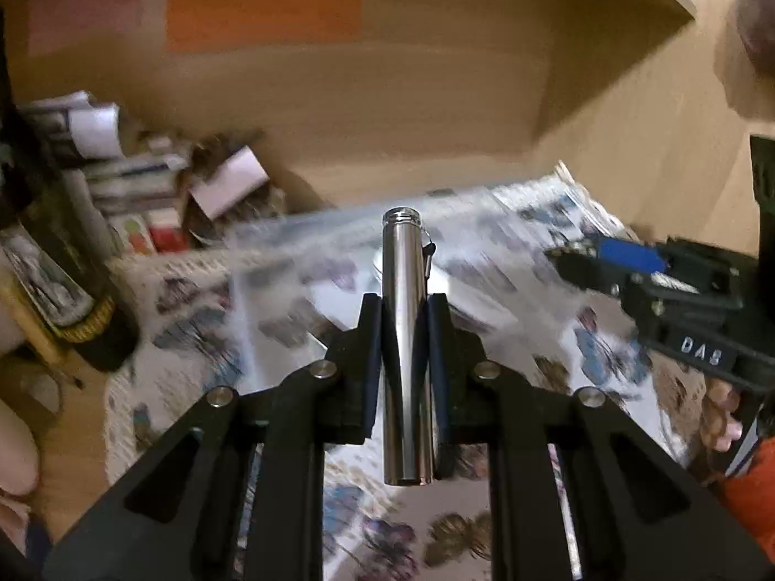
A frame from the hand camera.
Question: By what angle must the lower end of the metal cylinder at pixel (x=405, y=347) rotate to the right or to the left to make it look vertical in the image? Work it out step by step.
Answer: Ends: lower (x=411, y=485); upper (x=400, y=207)
Result: turn it to the left by 2 degrees

